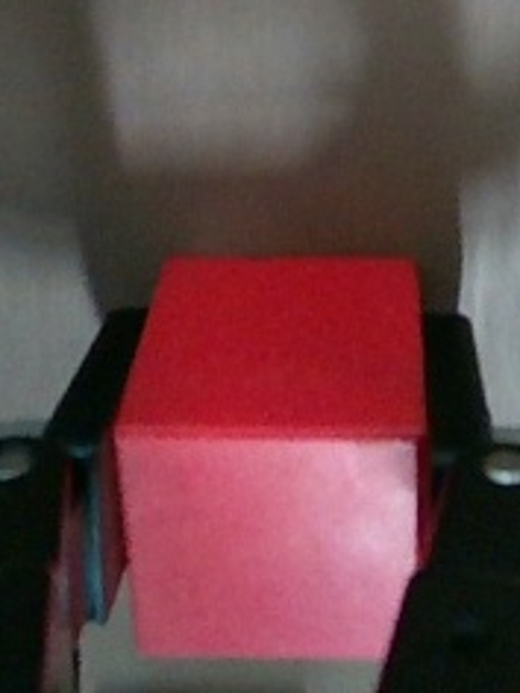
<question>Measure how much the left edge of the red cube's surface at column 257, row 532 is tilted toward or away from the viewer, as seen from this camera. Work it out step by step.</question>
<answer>Normal (right, down, forward): x=-0.08, y=0.58, z=-0.81
Result: 6 deg away</answer>
